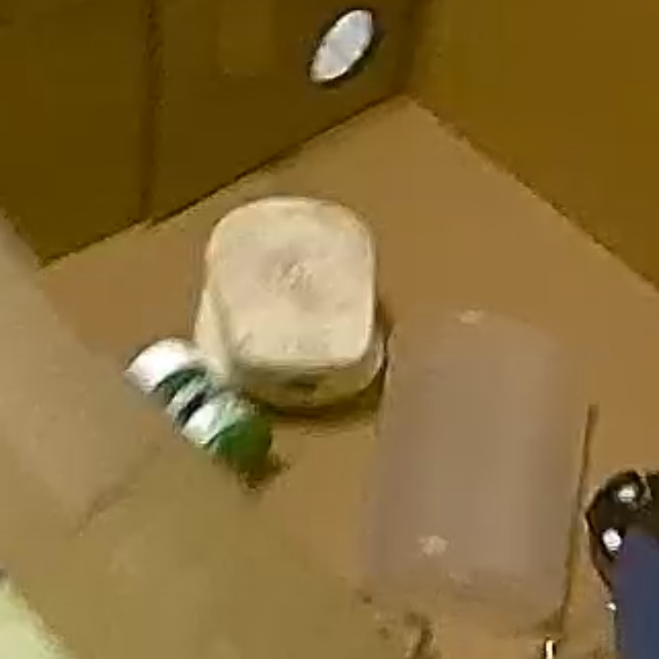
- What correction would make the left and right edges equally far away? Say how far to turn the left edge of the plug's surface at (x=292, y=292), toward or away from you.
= turn it 8 degrees away from me
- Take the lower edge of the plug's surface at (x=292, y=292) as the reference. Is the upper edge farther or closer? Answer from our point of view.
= farther
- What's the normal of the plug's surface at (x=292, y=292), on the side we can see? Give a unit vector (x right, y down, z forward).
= [0.14, -0.47, -0.87]
